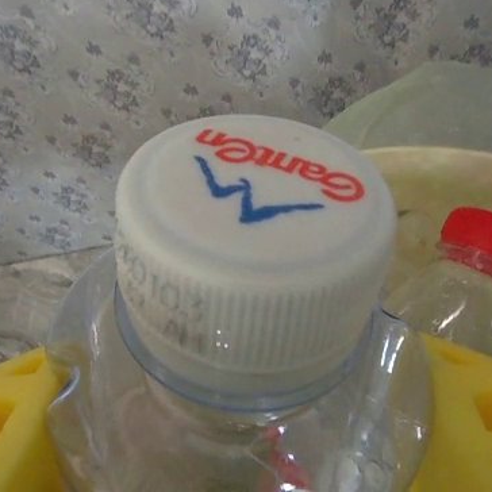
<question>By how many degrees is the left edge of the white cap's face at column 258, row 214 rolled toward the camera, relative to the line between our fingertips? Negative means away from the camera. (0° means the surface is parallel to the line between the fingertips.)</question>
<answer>6</answer>
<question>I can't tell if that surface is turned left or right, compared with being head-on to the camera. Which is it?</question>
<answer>right</answer>
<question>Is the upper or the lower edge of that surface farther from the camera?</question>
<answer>upper</answer>
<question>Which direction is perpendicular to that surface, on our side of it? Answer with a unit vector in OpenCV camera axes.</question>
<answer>(0.10, -0.68, -0.73)</answer>
